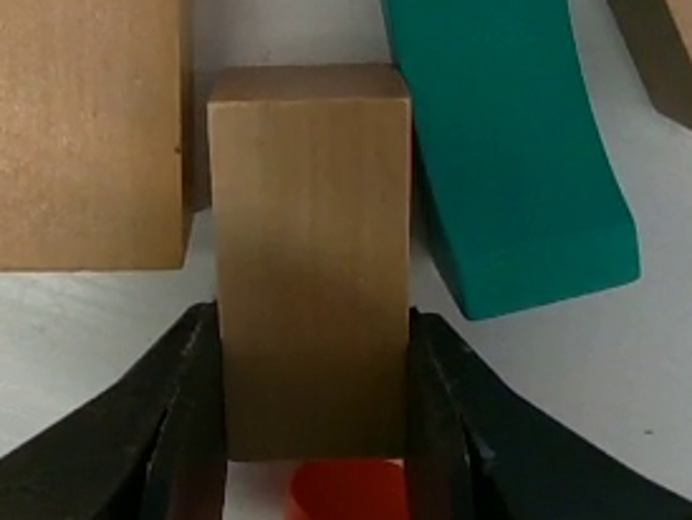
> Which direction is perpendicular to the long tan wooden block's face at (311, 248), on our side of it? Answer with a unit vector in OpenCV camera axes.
x=0.03, y=0.32, z=-0.95
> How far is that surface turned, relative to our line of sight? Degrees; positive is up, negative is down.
-18
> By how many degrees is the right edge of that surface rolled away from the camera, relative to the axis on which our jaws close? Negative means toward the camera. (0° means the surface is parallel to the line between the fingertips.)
1
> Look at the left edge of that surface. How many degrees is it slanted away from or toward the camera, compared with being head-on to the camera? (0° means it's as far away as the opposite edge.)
0°
